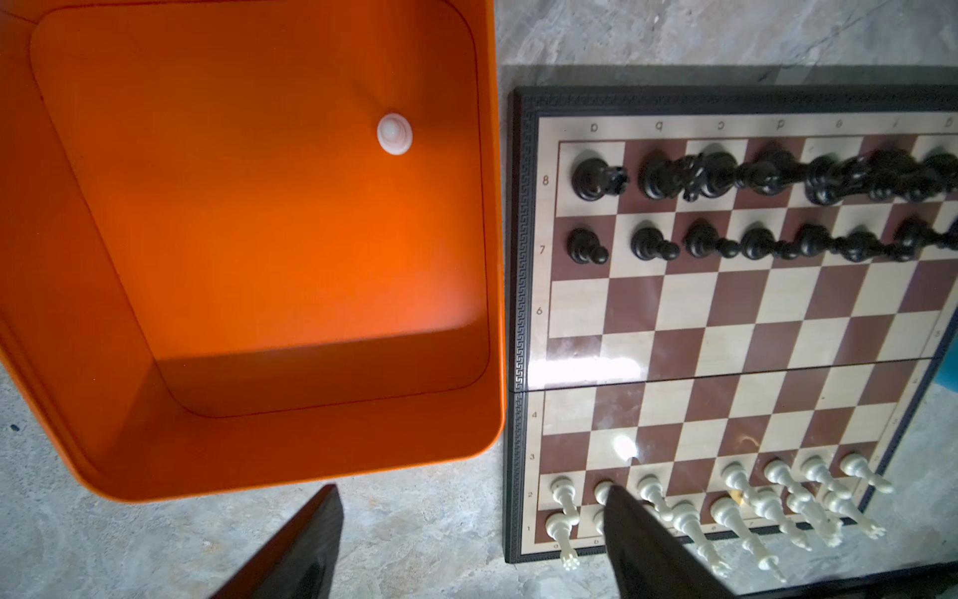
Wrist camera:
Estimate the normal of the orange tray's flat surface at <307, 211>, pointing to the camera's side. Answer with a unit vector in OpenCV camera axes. x=0.12, y=0.33, z=-0.94
